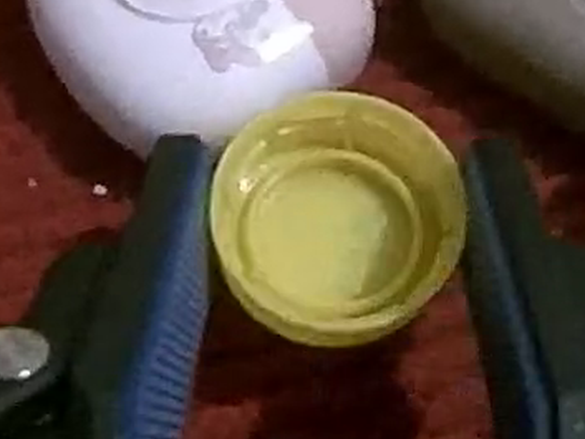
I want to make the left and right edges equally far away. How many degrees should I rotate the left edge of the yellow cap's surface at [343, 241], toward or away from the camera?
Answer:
turn it away from the camera by 9 deg
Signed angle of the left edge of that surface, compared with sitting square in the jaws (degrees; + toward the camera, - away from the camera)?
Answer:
8
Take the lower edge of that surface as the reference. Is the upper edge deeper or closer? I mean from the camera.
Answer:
deeper
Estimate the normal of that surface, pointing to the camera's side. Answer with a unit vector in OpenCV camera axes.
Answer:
x=0.11, y=-0.21, z=-0.97
